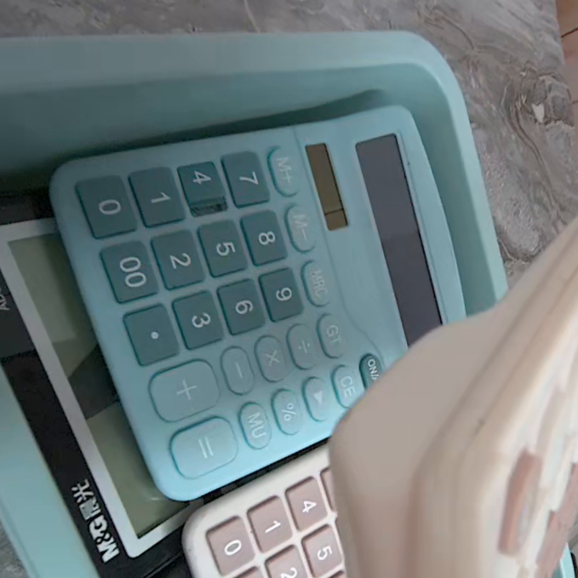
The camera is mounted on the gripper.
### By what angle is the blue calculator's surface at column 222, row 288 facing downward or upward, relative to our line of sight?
Up by 7°

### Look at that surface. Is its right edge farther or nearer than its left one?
Farther

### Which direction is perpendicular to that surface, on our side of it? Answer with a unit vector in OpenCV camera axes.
[0.32, -0.12, -0.94]

